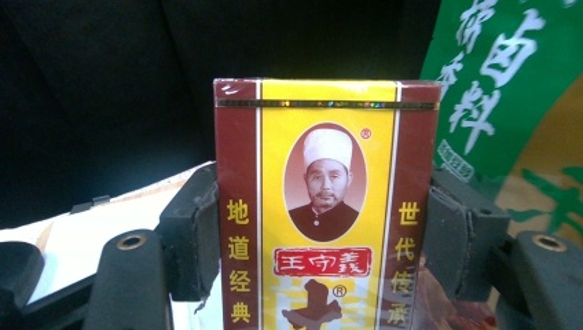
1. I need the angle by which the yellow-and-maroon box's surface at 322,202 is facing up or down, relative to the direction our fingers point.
up by 5 degrees
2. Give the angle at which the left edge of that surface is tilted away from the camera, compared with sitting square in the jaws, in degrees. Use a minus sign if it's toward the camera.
0
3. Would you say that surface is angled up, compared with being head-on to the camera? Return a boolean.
false
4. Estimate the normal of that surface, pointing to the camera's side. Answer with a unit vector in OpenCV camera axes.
[0.00, 0.20, -0.98]
